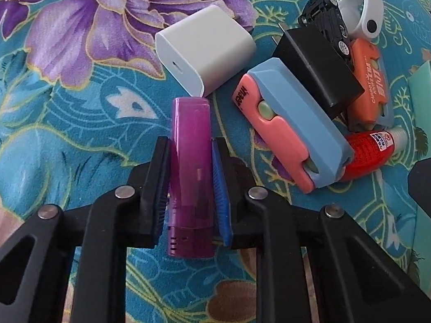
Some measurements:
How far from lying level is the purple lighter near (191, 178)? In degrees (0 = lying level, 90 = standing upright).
2 degrees

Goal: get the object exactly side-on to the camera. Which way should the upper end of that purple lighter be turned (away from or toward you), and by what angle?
Turn it 6 degrees toward me

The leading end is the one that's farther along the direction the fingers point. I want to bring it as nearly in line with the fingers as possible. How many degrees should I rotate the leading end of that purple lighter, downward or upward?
Turn it 47 degrees down

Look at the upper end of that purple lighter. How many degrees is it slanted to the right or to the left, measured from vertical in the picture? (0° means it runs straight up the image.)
1 degree right

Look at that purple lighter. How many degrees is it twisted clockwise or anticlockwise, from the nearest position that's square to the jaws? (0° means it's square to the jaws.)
1 degree clockwise

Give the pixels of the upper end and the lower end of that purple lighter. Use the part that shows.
(192, 97) and (190, 258)

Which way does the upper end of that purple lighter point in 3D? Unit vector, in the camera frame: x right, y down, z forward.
x=-0.02, y=-0.99, z=0.15

